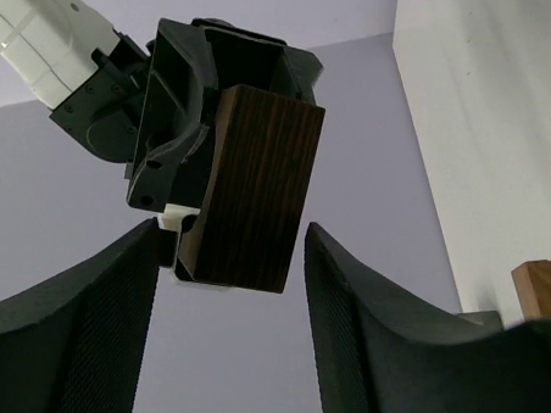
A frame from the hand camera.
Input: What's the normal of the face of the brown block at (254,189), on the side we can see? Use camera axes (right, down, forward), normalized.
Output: (0.26, 0.13, -0.96)
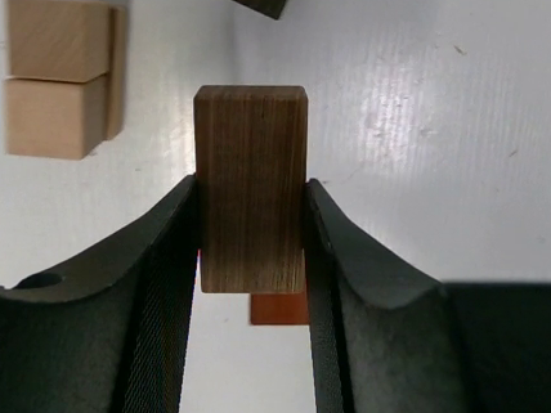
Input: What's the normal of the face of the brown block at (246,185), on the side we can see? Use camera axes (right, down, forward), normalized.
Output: (-0.01, 0.36, -0.93)
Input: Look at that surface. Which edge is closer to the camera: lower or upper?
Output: Upper.
